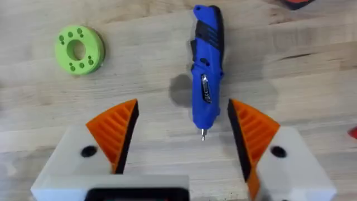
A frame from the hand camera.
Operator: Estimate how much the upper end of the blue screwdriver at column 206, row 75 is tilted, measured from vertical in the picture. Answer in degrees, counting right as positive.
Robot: 2
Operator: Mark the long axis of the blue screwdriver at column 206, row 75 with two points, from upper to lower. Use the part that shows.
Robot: column 209, row 5 and column 204, row 140
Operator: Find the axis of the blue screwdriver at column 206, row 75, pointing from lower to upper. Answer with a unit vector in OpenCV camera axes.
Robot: [0.02, -0.99, -0.14]
